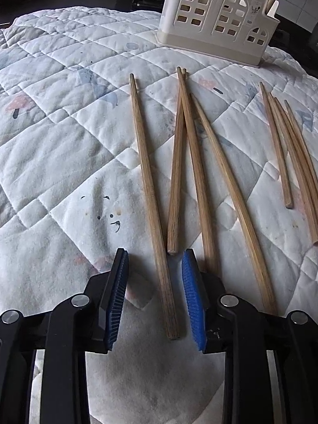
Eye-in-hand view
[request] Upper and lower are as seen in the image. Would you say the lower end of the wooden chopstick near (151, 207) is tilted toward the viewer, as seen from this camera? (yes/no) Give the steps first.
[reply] Ends: lower (173, 339); upper (131, 73)
Axis, upper to lower (right, down, forward): x=0.15, y=0.87, z=-0.47
Result: yes
